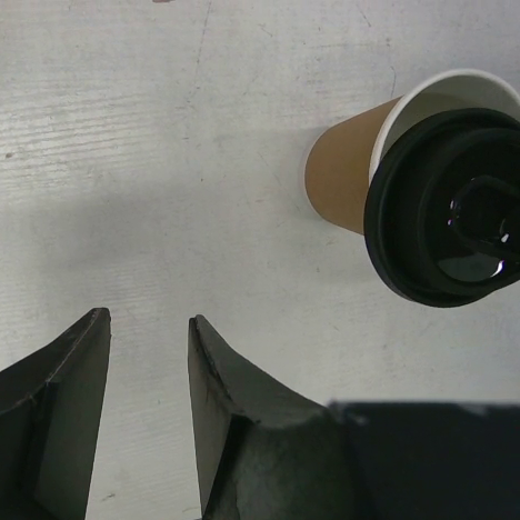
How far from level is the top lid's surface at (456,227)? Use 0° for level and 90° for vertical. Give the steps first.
Normal (right, down, forward): x=0.42, y=0.21, z=-0.88
Up: x=0.40, y=0.17, z=-0.90
Result: 3°.

